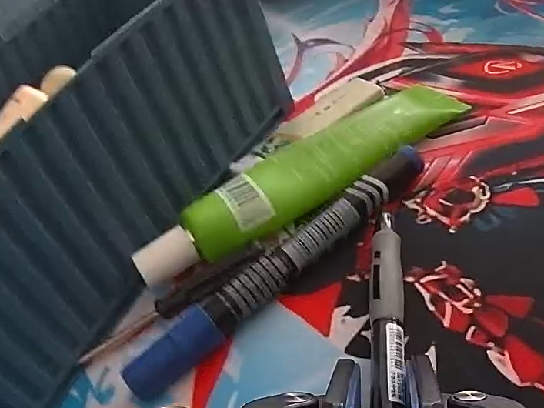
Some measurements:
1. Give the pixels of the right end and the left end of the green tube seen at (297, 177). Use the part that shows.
(457, 87) and (140, 273)
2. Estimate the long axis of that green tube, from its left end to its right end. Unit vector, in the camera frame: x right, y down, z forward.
(0.83, -0.50, 0.25)
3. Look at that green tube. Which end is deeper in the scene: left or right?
right
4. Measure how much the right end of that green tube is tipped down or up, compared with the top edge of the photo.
up by 30 degrees
